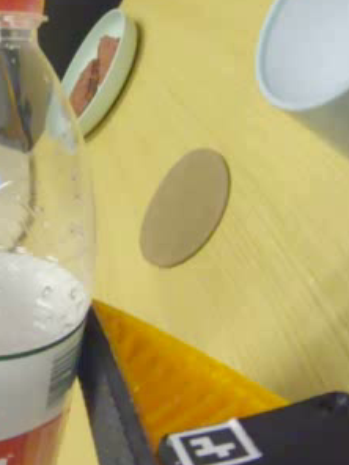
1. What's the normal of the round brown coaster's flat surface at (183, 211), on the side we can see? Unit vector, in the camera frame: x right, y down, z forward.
[-0.78, -0.35, -0.53]
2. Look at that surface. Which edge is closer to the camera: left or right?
The right edge.
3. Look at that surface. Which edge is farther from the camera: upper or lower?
The upper edge.
